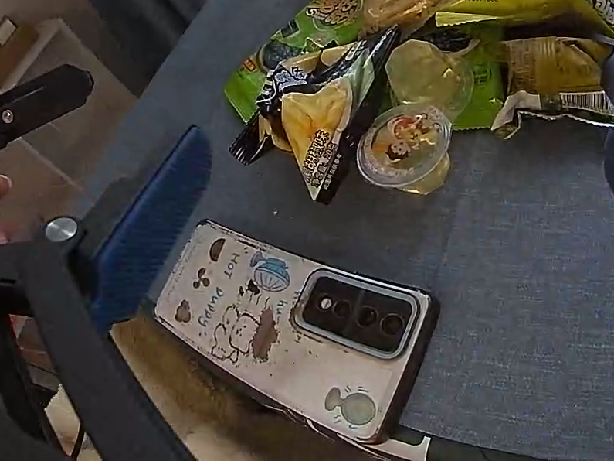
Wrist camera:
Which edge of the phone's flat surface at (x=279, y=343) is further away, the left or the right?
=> Left
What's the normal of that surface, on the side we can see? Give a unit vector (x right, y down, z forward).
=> (-0.55, -0.37, -0.75)
